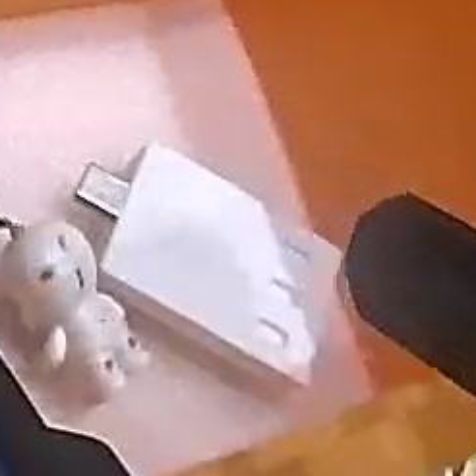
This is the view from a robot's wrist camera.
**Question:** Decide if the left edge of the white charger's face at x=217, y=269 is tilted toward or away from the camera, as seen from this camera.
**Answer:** Toward

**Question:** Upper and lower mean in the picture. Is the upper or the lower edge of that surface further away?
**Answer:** Upper

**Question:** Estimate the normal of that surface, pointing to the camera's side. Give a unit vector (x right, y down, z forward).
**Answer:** (0.51, -0.36, -0.78)

